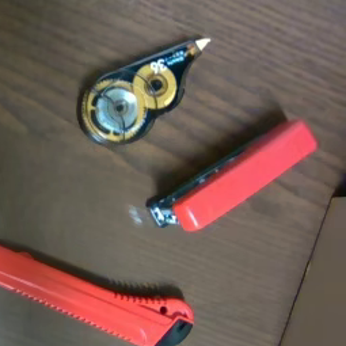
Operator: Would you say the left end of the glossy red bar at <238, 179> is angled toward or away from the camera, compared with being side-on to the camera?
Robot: Toward the camera.
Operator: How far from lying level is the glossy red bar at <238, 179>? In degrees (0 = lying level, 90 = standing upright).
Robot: 6 deg.
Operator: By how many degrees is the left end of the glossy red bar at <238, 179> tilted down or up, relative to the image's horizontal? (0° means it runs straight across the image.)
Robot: Down by 37 deg.
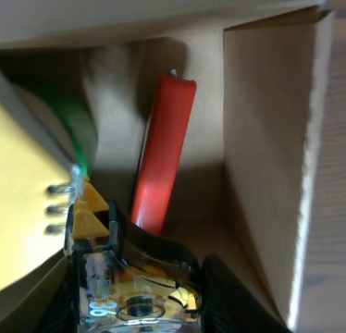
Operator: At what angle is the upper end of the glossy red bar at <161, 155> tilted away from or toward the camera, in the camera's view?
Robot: Toward the camera by 13 deg.
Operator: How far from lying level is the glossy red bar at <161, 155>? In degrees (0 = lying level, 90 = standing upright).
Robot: 6 deg.
